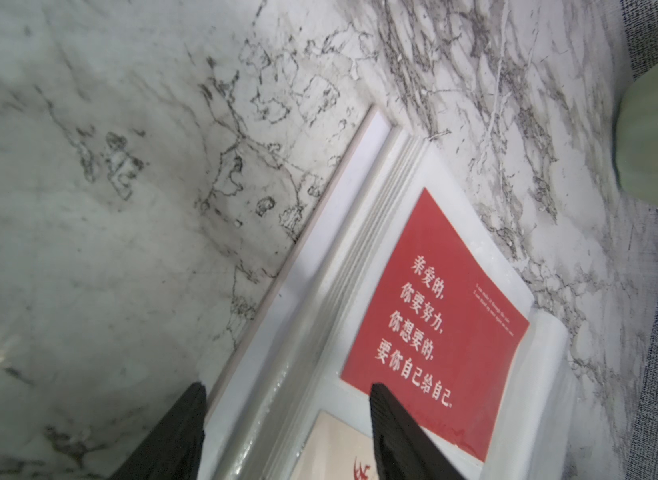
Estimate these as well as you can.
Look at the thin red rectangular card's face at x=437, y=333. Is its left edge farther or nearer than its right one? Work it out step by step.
Normal (right, down, forward): (0.62, 0.02, -0.78)
Result: Nearer

